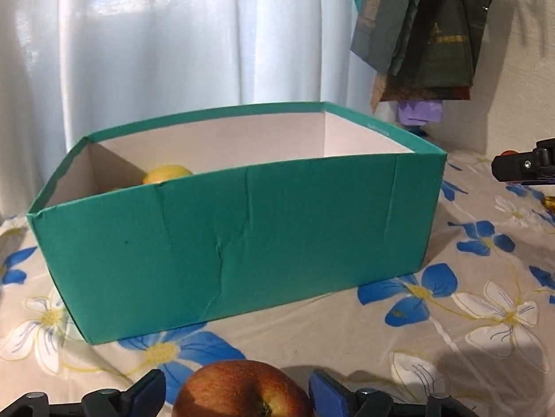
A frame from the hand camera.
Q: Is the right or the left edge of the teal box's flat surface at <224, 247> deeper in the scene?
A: Right
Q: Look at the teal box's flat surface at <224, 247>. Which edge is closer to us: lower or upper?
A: Upper
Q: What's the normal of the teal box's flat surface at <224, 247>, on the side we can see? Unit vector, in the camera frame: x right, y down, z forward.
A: [0.34, 0.43, -0.83]
